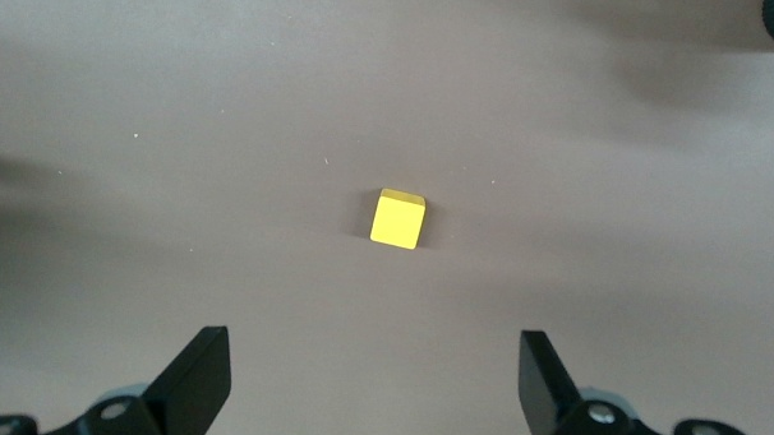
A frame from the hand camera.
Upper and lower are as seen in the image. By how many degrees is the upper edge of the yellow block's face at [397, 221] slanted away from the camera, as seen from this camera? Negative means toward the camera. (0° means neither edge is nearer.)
-15
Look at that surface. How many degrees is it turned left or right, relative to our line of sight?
0 deg
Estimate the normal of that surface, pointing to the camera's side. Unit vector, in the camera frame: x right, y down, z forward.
[-0.02, 0.25, -0.97]
